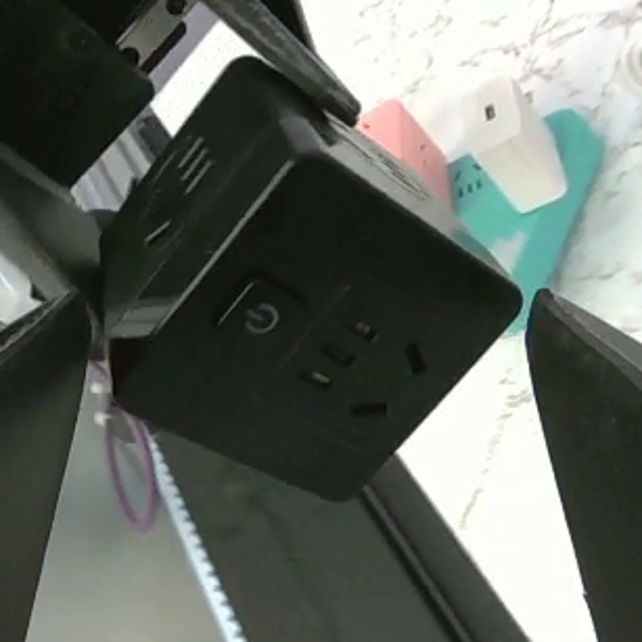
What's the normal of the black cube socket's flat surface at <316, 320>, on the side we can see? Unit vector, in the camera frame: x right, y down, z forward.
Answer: (0.25, 0.54, -0.81)
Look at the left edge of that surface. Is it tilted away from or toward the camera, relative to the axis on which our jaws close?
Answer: toward
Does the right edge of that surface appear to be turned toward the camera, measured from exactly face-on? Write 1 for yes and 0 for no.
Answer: 0
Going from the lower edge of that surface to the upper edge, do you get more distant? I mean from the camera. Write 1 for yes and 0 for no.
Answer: 0
